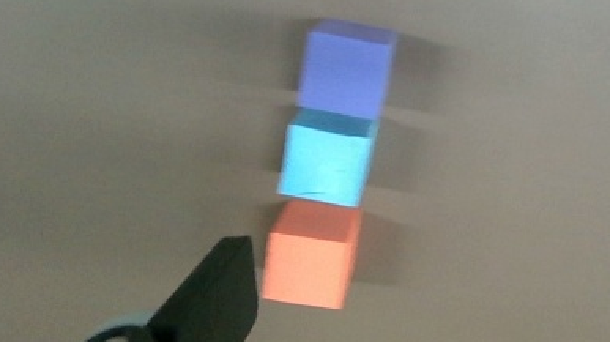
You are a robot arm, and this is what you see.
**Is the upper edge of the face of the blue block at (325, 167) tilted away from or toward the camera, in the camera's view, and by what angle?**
23° toward the camera

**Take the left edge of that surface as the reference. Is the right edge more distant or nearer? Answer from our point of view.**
Nearer

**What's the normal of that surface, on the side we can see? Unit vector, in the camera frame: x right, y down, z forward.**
x=-0.25, y=0.38, z=-0.89

